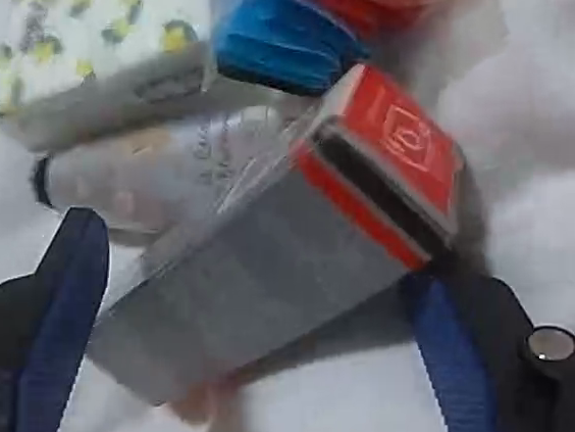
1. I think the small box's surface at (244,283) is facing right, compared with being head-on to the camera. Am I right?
No.
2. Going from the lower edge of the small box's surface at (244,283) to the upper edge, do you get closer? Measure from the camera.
Yes.
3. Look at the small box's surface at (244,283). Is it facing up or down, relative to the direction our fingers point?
Down.
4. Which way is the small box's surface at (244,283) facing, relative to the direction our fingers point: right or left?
Left.
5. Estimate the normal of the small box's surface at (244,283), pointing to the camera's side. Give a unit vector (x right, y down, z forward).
x=-0.27, y=0.58, z=-0.77
